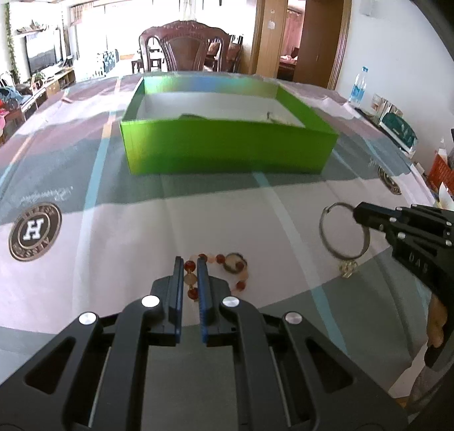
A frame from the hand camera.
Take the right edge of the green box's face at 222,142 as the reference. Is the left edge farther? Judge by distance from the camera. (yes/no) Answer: No.
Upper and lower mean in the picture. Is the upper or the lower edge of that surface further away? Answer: Lower.
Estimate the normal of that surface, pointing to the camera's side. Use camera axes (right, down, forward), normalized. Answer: x=0.20, y=0.79, z=-0.58
